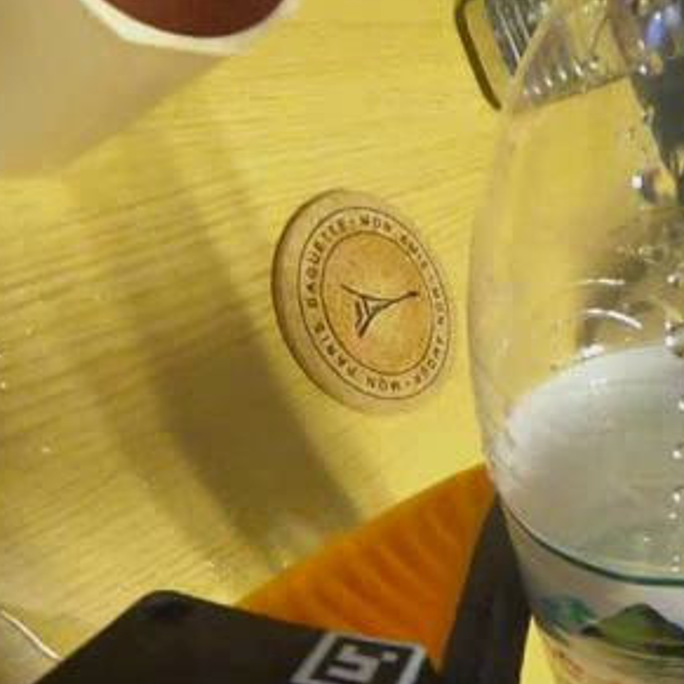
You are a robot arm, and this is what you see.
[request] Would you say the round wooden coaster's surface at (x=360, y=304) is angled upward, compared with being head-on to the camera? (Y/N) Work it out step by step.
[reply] Normal (right, down, forward): (0.62, -0.16, -0.77)
Result: Y
